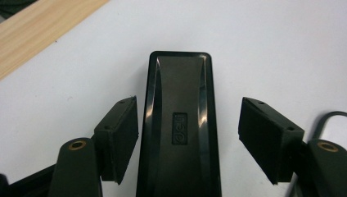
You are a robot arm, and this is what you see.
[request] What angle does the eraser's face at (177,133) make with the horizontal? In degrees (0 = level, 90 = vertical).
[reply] 1 deg.
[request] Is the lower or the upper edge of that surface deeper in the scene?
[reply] The upper edge.
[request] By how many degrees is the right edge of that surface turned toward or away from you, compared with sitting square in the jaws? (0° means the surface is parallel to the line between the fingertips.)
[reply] 0 deg.
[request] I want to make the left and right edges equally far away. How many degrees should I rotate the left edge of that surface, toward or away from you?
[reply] Turn it away from me by 1 deg.
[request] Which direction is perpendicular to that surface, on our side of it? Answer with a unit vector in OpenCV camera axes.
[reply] [0.00, -0.39, -0.92]
